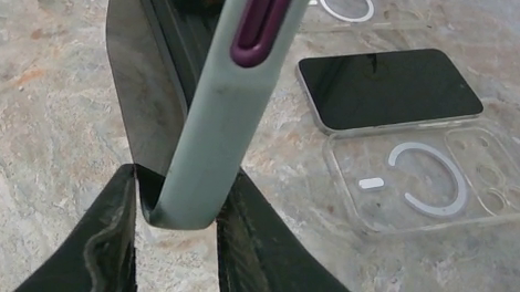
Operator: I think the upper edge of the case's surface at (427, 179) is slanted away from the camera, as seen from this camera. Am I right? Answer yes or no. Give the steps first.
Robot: Normal (right, down, forward): [0.28, -0.44, -0.86]
Result: yes
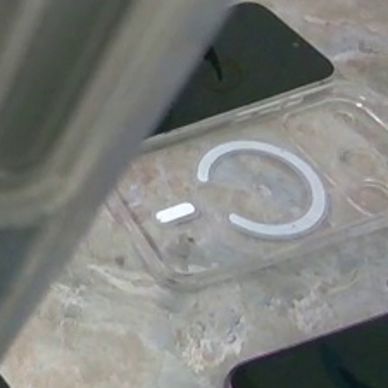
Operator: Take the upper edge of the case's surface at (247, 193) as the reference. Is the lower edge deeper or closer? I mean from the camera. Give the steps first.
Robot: Normal (right, down, forward): [0.25, -0.56, -0.79]
Result: closer
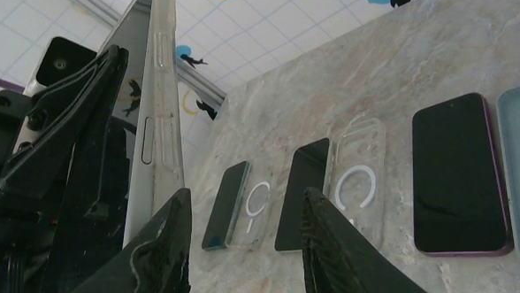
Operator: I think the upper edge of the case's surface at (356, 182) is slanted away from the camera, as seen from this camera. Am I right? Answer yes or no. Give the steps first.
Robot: Normal (right, down, forward): [-0.74, -0.50, -0.45]
Result: yes
